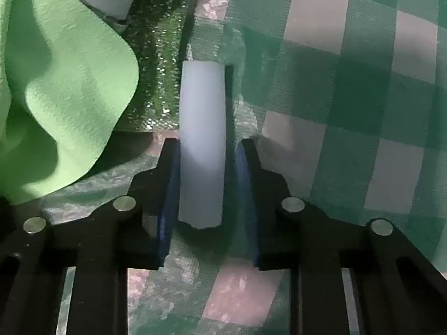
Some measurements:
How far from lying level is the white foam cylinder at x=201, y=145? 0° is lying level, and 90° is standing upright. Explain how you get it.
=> Ends: upper x=202, y=60; lower x=200, y=229
Axis, lower to upper (right, down, forward): [0.00, -1.00, -0.07]
Up: [-0.02, 0.13, -0.99]
Result: 4 deg
